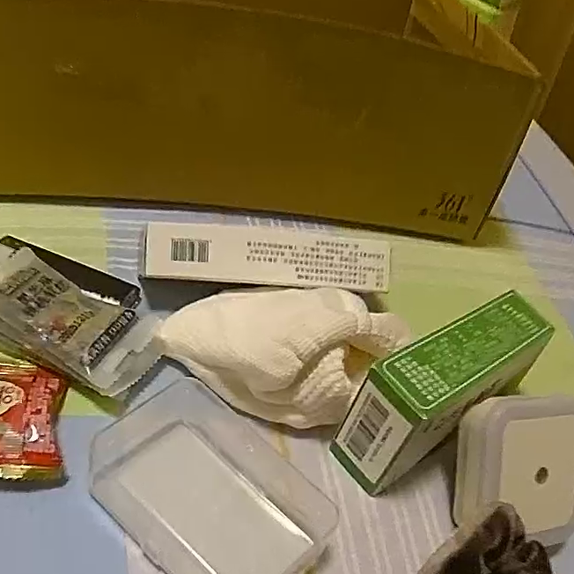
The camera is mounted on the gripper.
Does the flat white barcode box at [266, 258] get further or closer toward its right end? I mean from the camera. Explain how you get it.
Ends: right [390, 270]; left [142, 250]
Axis, left to right (right, down, forward): x=0.95, y=0.06, z=0.29
Result: further
